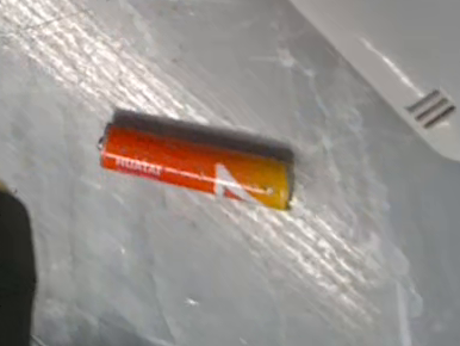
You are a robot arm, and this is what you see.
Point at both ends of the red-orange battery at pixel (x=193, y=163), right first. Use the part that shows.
(x=291, y=185) and (x=101, y=143)
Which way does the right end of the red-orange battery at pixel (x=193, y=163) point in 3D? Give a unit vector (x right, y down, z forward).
[0.98, 0.18, -0.03]
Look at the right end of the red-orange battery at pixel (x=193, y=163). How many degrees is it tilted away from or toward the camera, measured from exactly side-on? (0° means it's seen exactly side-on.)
4° toward the camera.
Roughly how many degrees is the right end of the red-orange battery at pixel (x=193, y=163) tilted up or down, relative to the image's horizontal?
13° down.
